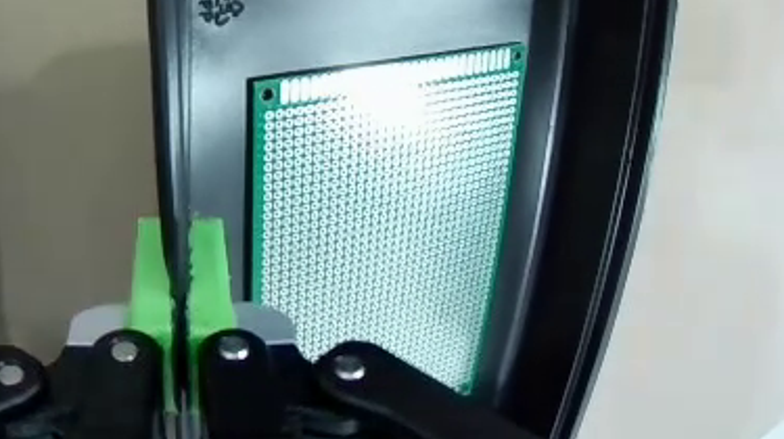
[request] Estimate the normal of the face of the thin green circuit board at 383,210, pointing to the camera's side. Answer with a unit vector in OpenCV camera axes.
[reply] (0.51, 0.44, -0.74)
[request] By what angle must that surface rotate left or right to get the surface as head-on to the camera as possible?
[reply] turn it 34 degrees left
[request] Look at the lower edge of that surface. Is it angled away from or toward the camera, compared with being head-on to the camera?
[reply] away
